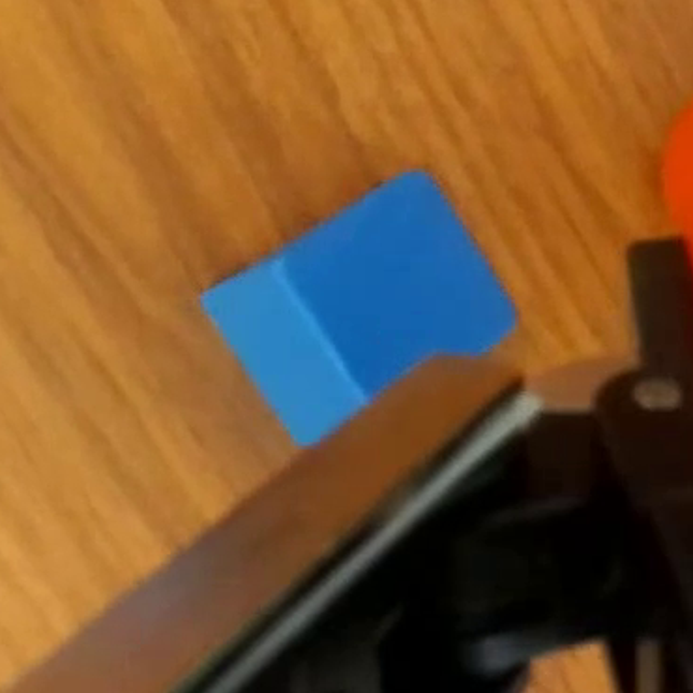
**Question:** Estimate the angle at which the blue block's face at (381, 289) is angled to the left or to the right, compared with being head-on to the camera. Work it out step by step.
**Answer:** Normal (right, down, forward): [0.43, -0.07, -0.90]
Result: Right by 27 degrees

